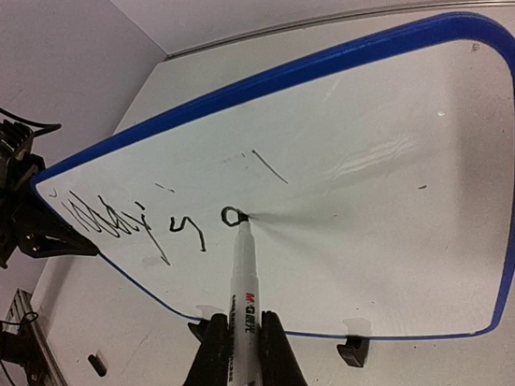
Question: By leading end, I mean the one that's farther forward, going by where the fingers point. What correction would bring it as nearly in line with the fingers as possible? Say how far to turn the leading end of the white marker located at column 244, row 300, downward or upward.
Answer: Turn it 4° upward.

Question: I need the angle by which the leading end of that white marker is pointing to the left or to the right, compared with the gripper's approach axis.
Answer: 1° to the right.

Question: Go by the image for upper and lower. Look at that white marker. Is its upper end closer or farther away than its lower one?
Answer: Farther away.

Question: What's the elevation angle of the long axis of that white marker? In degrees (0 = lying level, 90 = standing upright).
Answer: 24°.

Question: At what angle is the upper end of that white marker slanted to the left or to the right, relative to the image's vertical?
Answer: 1° to the right.

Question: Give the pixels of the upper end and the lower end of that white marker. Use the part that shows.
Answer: column 246, row 215 and column 243, row 385

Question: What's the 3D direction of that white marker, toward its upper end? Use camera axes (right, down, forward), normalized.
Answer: x=-0.02, y=-0.47, z=0.88

